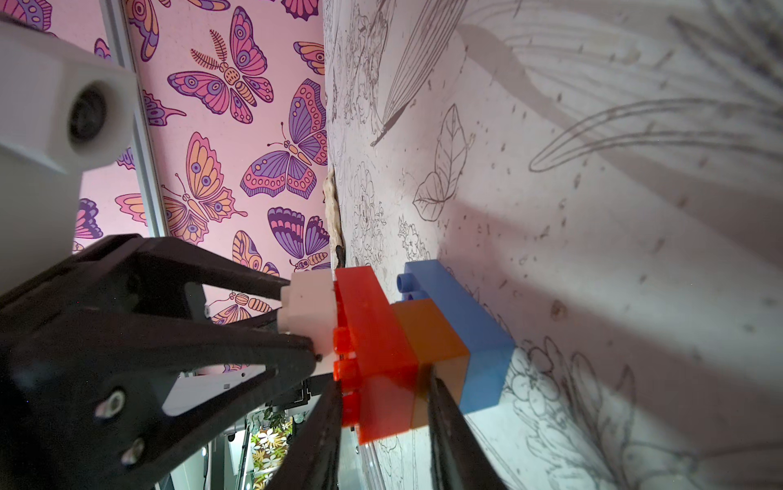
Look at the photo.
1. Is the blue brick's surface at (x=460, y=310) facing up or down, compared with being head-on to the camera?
up
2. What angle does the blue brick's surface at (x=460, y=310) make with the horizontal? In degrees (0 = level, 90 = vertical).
89°
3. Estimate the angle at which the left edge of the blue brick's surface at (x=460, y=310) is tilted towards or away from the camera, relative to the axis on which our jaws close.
towards by 3°
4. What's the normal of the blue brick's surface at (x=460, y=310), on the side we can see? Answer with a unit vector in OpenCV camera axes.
x=0.06, y=-0.91, z=-0.42
